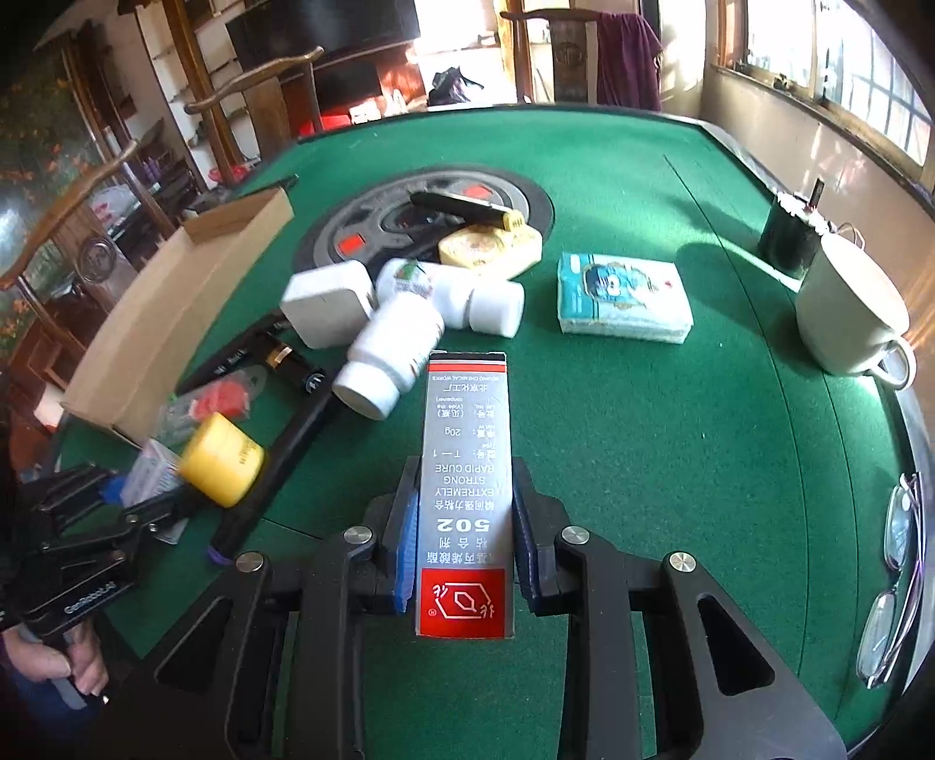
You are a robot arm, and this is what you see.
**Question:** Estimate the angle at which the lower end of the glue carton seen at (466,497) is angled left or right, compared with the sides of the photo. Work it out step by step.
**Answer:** Ends: lower (460,640); upper (470,351)
Result: 2° left

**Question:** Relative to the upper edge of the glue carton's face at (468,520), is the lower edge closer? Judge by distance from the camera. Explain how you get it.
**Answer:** Normal (right, down, forward): [-0.05, -0.51, -0.86]
Result: yes

